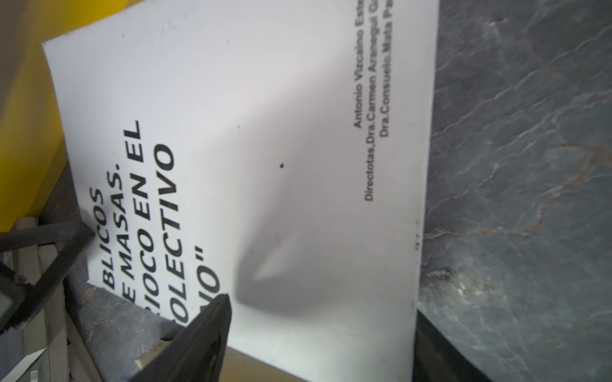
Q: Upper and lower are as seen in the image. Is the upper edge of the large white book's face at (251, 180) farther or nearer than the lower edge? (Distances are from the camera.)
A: Nearer
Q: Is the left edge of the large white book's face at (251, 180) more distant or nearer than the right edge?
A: More distant
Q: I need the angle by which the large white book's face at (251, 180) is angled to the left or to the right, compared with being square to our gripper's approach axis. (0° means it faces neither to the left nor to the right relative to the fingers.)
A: Left by 25 degrees
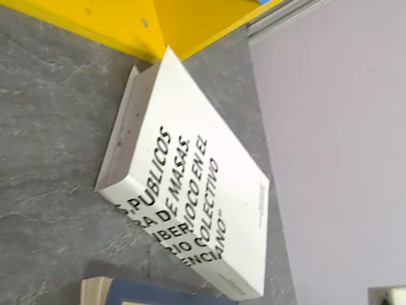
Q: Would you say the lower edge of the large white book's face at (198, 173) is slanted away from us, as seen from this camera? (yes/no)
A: No
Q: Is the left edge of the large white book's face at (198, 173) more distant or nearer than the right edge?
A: Nearer
